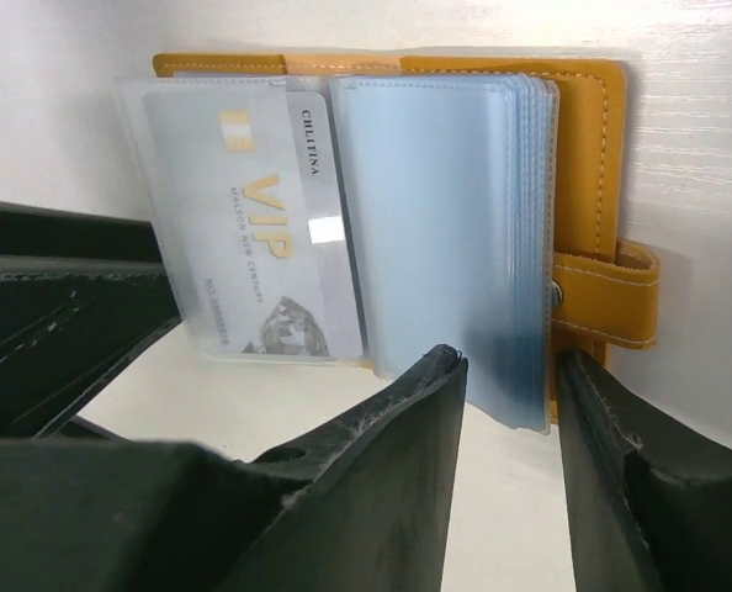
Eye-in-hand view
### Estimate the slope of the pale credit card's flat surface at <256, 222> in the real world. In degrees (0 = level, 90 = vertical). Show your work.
Normal (right, down, forward): [-0.41, 0.39, -0.82]
Up: [-0.64, 0.40, -0.66]
Result: 16°

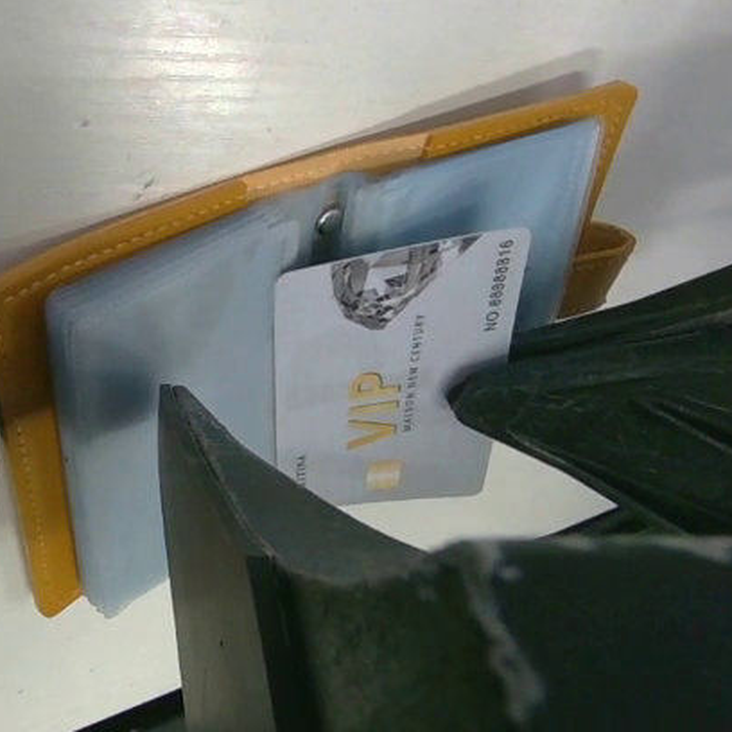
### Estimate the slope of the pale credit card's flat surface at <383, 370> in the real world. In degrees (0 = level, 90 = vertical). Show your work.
Normal (right, down, forward): [0.37, 0.62, -0.70]
Up: [0.66, 0.58, -0.49]
Result: 21°

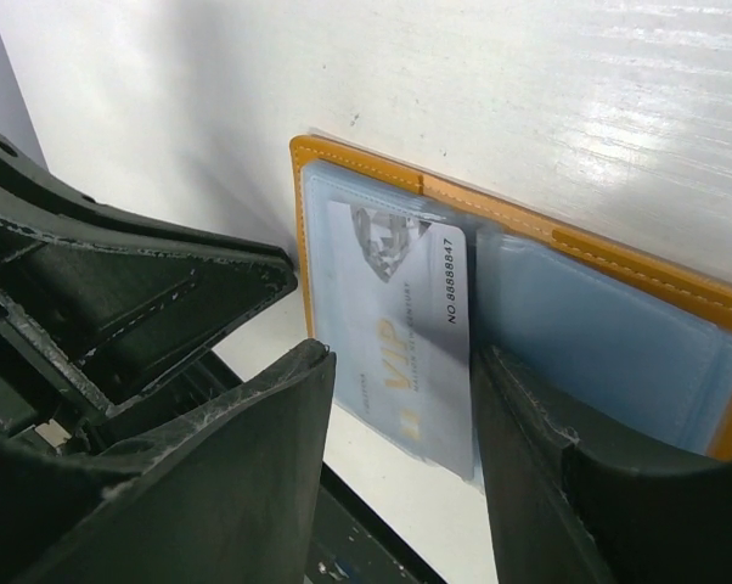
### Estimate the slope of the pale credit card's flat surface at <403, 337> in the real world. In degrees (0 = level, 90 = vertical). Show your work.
Normal (right, down, forward): [-0.71, 0.39, -0.59]
Up: [-0.74, 0.38, -0.55]
Result: 3°

